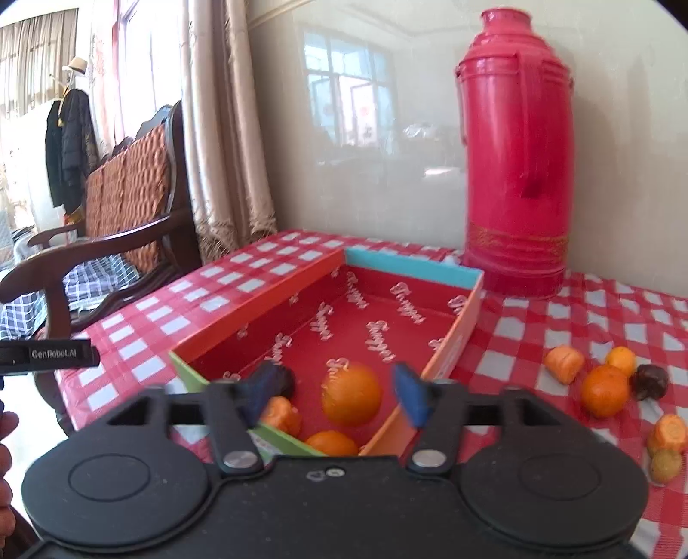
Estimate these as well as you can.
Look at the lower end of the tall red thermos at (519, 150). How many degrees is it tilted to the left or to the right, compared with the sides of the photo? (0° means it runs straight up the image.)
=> right by 4 degrees
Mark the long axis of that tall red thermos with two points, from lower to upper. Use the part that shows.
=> (516, 296) and (494, 8)
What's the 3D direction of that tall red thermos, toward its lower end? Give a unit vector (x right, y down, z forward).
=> [0.16, 0.90, 0.41]
